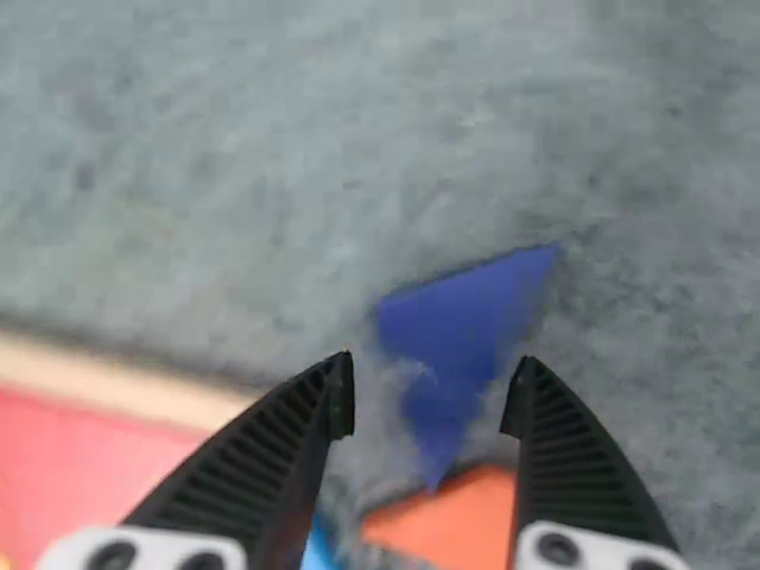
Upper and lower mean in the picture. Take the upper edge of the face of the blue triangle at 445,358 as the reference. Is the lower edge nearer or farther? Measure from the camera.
farther
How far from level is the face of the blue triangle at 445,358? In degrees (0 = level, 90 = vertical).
6 degrees
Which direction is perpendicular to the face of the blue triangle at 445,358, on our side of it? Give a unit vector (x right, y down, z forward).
[-0.08, 0.09, -0.99]
